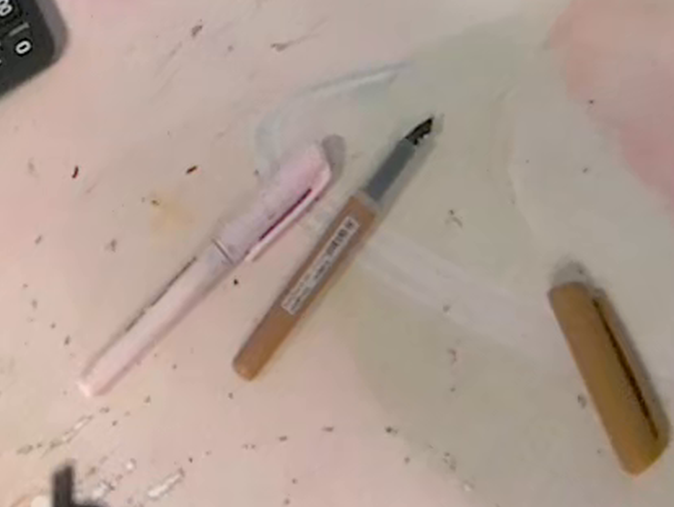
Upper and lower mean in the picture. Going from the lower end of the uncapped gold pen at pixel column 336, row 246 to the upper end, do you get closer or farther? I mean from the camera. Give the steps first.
Ends: upper column 434, row 115; lower column 239, row 376
Axis, lower to upper (right, down, forward): (0.62, -0.77, 0.14)
Result: farther
